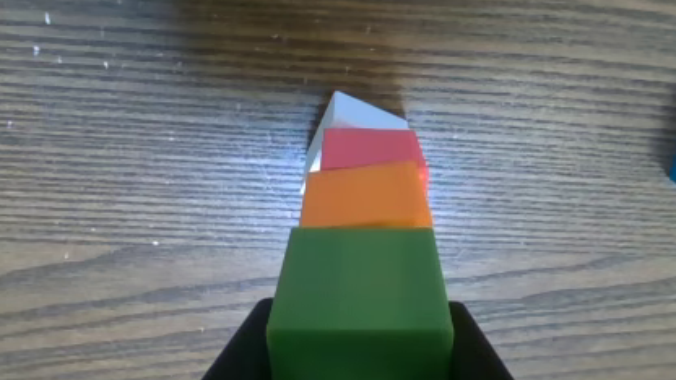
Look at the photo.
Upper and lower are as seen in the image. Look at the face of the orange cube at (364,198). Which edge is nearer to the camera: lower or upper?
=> The lower edge.
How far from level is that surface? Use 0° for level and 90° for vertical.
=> 87 degrees.
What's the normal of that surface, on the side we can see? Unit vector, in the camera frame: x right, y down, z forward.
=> x=-0.07, y=-0.87, z=-0.49
